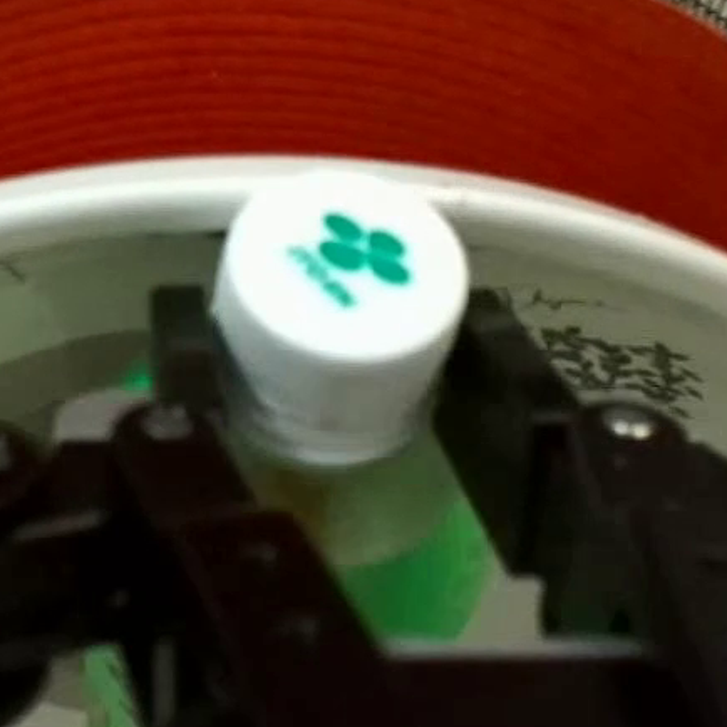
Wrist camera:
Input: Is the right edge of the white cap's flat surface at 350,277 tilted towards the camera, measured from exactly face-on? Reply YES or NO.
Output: NO
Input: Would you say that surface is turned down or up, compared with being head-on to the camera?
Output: Up.
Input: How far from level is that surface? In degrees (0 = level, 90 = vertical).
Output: 76 degrees.
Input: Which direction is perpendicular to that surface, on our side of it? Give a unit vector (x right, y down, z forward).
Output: [0.20, -0.57, -0.80]
